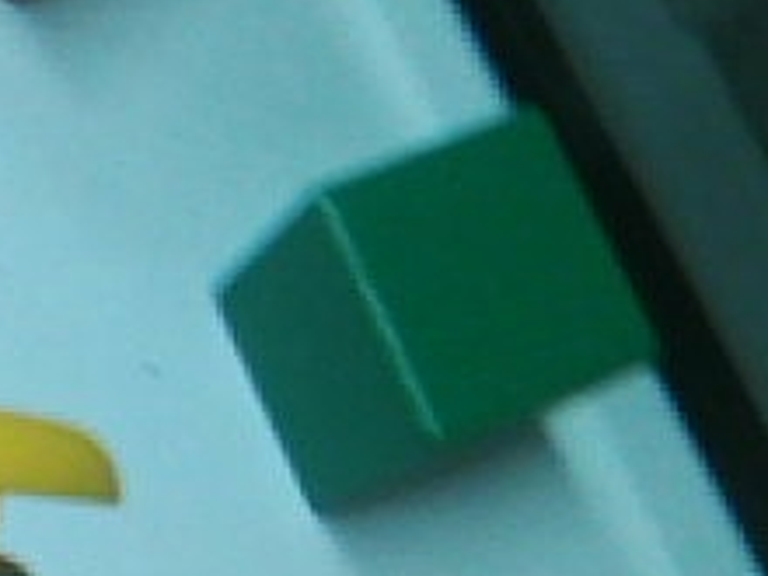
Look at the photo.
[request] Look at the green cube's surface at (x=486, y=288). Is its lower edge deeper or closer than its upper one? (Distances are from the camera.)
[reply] Closer.
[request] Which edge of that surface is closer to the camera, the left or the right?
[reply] The left edge.
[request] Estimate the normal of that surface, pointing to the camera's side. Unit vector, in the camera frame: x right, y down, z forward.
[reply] (0.41, -0.32, -0.86)
